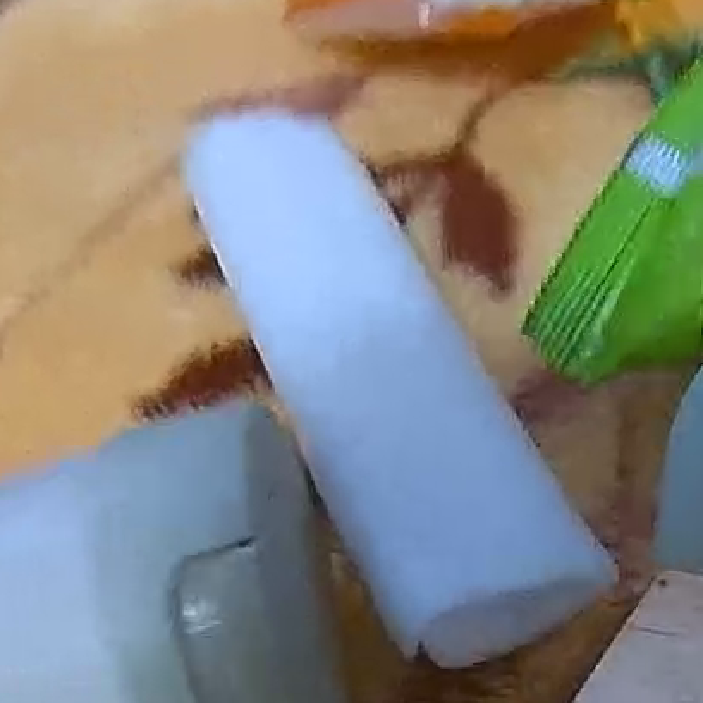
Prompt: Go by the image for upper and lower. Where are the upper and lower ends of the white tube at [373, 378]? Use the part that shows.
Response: [242, 103] and [521, 649]

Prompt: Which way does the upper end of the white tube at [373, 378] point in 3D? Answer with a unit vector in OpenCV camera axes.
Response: [-0.34, -0.66, 0.67]

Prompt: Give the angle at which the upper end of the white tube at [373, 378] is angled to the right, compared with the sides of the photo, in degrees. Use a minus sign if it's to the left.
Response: -27

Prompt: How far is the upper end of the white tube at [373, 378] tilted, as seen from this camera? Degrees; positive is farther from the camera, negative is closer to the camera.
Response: 44

